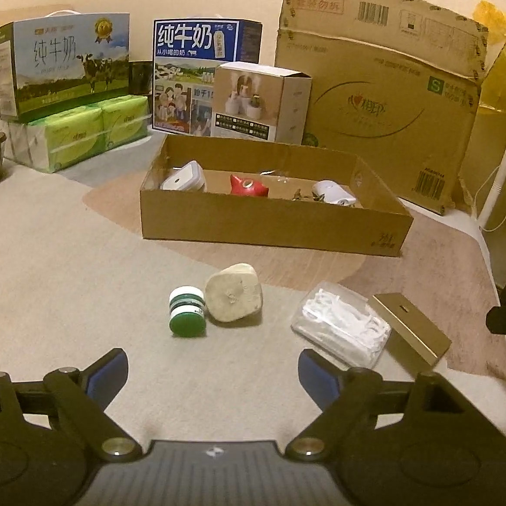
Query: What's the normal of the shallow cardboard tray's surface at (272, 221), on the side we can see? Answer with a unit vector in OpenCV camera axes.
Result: x=0.08, y=0.63, z=-0.77
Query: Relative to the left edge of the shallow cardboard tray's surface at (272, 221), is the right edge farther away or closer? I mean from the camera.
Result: Farther away.
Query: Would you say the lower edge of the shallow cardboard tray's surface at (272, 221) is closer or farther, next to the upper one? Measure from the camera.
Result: Farther.
